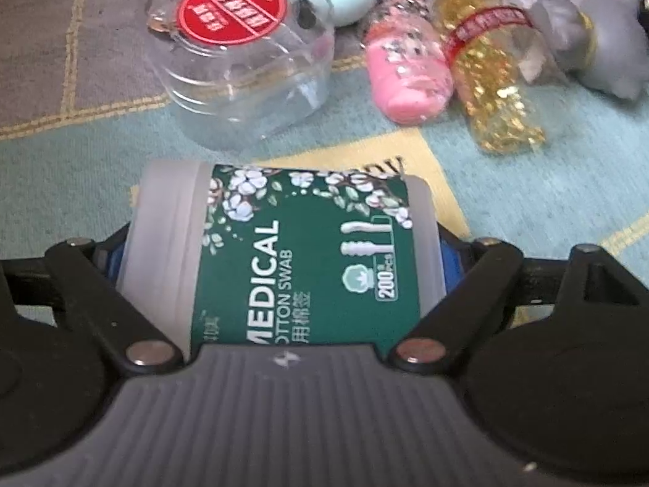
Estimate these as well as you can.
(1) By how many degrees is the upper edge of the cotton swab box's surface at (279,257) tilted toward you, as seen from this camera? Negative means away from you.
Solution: -19
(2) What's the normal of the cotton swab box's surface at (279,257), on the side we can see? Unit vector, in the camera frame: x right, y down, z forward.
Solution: [0.12, -0.36, -0.92]
